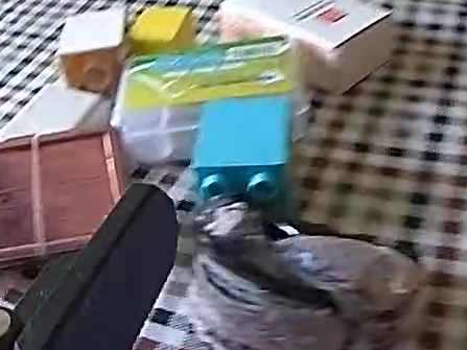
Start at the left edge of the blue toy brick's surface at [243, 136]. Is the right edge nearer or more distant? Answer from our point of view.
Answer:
Nearer.
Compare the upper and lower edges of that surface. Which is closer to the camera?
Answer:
Lower.
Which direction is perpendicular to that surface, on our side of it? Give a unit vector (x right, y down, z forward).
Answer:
(-0.16, -0.73, -0.67)
